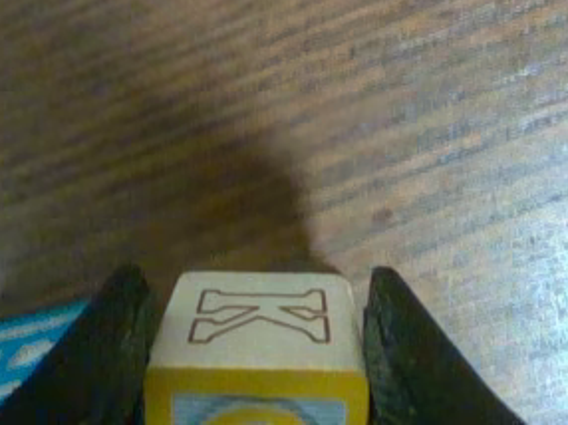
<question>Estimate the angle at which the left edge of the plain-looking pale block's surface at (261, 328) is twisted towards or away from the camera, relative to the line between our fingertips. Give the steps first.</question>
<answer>Normal (right, down, forward): (0.01, -0.93, -0.36)
Line between the fingertips: (1.00, 0.00, 0.04)
Result: 0°.</answer>
